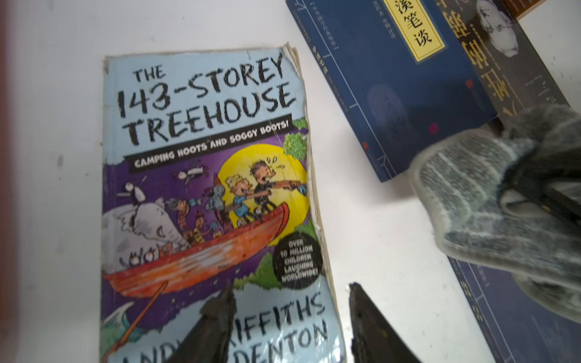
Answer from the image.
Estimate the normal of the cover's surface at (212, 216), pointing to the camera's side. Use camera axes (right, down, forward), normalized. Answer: [0.15, -0.17, -0.97]
